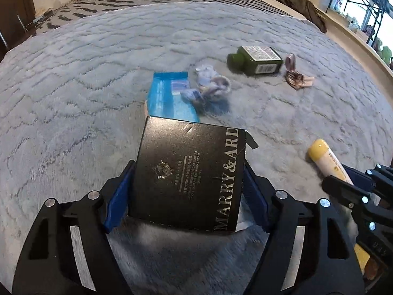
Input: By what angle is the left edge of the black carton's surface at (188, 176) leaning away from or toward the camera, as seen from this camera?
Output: 1° toward the camera
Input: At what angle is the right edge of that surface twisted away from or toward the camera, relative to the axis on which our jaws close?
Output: 0°
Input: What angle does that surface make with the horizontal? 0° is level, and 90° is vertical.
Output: 15°
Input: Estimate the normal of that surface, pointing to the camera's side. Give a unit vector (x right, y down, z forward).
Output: x=0.06, y=-0.23, z=-0.97
